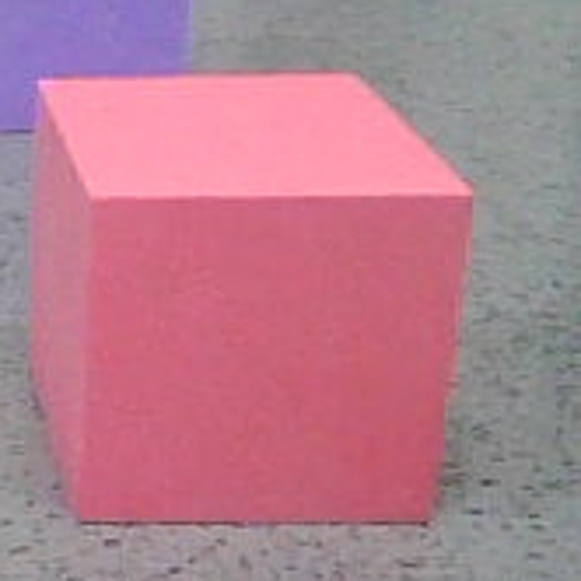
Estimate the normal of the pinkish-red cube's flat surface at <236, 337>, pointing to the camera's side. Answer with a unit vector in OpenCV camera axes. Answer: [0.23, 0.43, -0.87]
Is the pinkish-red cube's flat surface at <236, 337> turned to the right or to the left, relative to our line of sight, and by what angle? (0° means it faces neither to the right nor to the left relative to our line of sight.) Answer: Right by 13°
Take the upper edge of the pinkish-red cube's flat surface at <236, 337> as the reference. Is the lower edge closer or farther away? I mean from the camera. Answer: Farther away
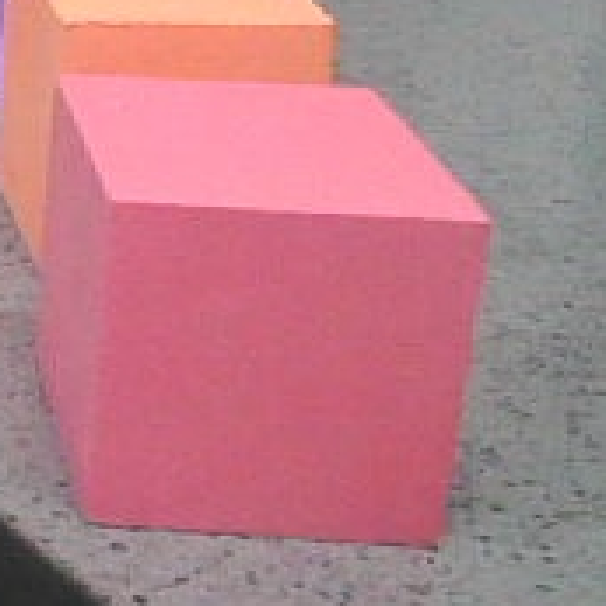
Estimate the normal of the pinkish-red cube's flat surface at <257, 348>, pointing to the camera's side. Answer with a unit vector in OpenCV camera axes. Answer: [0.23, 0.45, -0.87]
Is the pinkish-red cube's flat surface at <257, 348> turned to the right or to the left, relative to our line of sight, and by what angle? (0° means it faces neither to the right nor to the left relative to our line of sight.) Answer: Right by 13°
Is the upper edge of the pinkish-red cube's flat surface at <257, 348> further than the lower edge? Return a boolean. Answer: False
